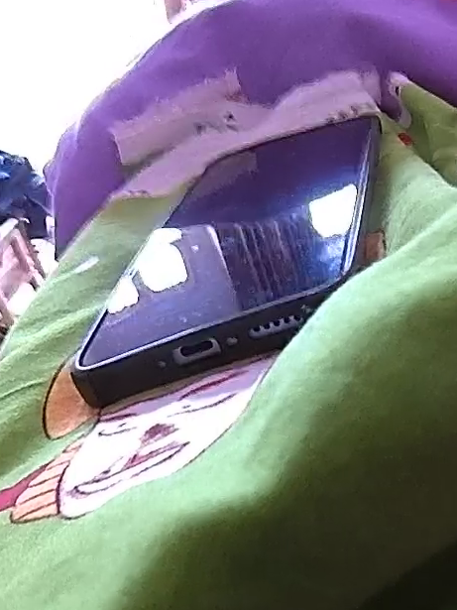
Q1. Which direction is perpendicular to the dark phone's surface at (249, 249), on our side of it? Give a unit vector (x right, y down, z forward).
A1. [-0.37, -0.80, -0.48]

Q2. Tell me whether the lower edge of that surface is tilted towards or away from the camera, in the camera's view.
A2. Towards the camera

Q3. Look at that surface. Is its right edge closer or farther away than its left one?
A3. Closer

